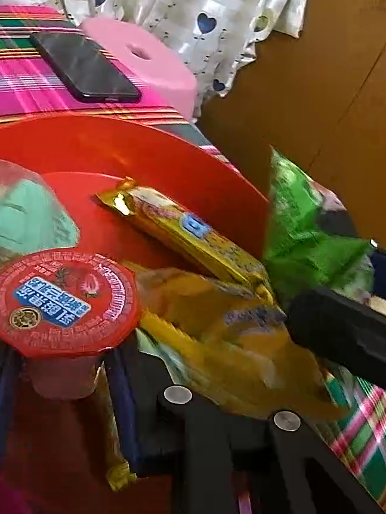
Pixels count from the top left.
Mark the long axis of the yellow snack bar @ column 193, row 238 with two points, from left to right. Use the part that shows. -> column 105, row 184 and column 278, row 295
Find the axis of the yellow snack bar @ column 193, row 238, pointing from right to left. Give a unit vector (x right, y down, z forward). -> [-0.83, -0.54, 0.16]
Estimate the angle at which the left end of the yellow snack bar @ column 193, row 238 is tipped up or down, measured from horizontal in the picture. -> 33° up.
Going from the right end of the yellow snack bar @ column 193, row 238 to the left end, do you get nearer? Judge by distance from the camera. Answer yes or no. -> No.
